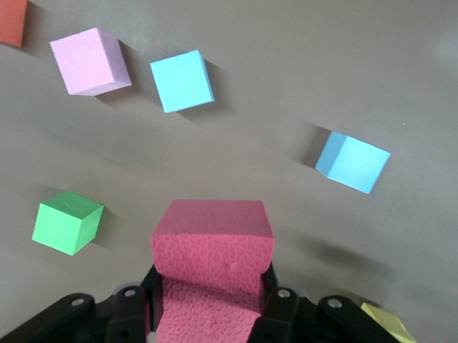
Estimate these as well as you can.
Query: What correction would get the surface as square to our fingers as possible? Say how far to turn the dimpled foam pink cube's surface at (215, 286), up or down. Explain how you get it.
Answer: Normal (right, down, forward): [0.01, 0.19, -0.98]
Fingers: [0.01, -0.08, 1.00]
Result: turn it up by 7 deg
